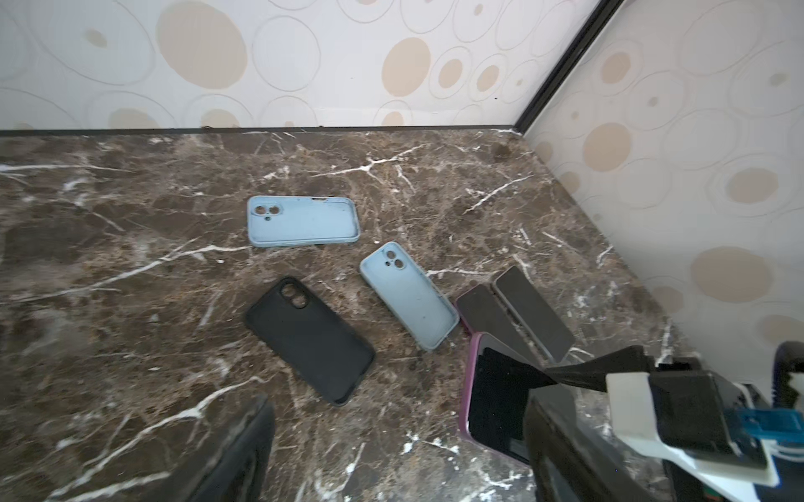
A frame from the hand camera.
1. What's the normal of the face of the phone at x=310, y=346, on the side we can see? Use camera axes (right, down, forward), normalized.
(0.31, -0.53, -0.79)
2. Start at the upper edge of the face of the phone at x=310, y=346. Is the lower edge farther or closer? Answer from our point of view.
Closer.
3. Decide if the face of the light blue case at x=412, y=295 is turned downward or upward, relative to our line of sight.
Up.
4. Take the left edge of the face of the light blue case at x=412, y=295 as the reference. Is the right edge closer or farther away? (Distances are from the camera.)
Farther away.
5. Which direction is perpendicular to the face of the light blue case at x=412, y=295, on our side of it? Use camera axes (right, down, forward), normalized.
(0.31, -0.52, -0.79)
